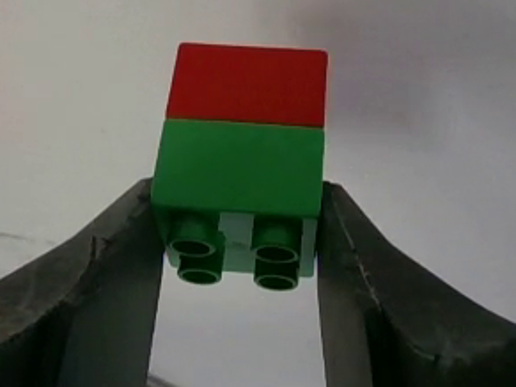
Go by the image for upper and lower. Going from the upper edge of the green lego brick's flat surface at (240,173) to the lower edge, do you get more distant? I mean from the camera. no
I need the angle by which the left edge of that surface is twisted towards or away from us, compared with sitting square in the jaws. 1° away
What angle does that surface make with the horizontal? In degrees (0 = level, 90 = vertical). 81°
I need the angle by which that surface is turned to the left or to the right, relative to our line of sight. 3° left
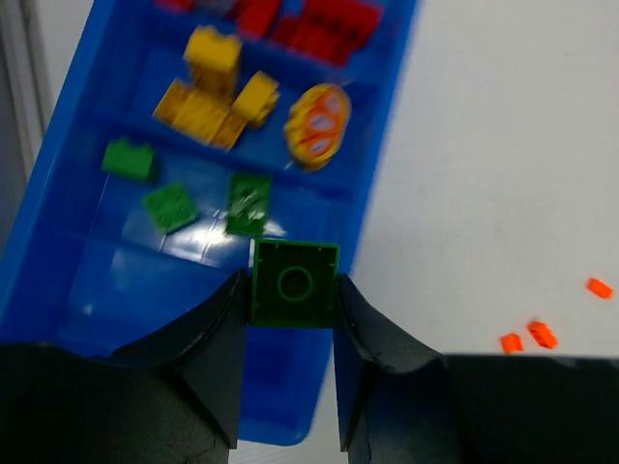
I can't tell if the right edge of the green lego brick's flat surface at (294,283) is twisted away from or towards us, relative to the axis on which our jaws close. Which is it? away
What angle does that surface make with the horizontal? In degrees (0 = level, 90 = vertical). 3°
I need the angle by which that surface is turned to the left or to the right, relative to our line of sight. 6° right
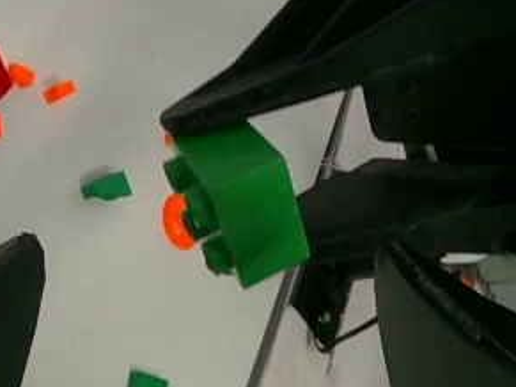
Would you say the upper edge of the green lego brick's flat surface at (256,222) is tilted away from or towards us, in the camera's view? towards
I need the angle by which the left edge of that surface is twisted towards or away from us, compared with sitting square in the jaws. 16° towards
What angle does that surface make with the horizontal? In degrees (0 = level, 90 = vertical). 57°
